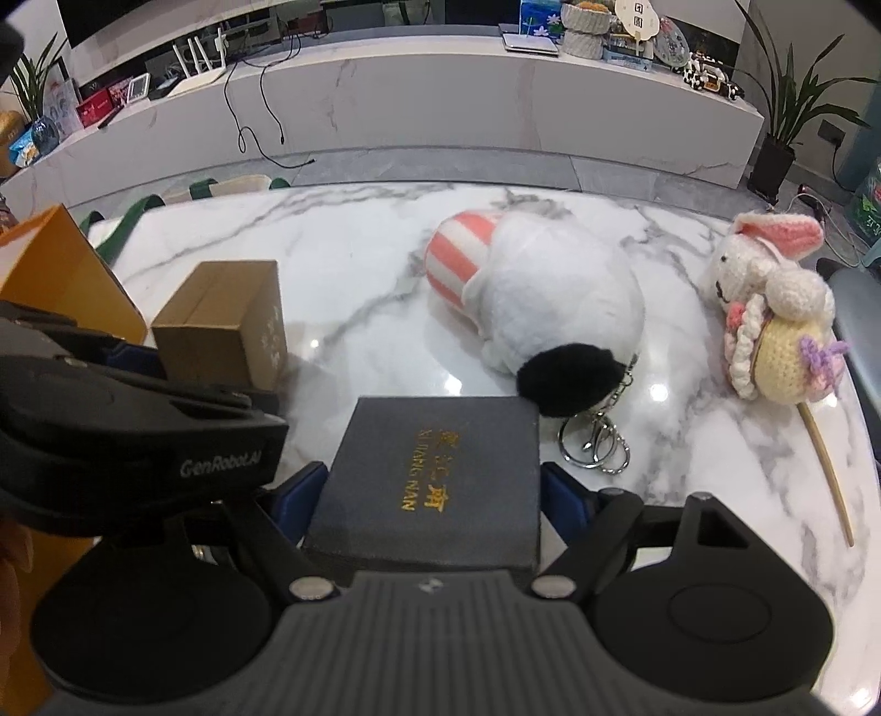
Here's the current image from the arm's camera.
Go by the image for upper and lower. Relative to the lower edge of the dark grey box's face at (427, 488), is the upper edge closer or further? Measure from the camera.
further
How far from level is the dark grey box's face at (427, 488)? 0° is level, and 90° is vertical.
26°
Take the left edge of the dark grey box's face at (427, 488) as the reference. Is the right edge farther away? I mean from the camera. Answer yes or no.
no
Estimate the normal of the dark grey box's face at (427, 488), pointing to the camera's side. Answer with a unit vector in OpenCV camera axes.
[-0.11, -0.85, -0.52]
